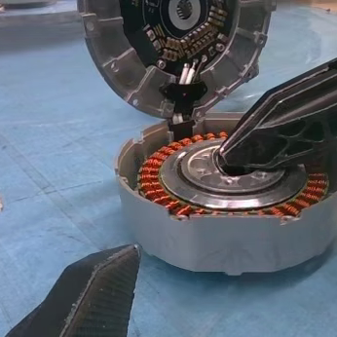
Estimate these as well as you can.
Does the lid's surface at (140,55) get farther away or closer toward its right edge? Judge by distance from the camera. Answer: farther away
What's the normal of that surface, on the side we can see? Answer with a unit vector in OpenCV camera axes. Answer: (0.66, 0.25, -0.71)
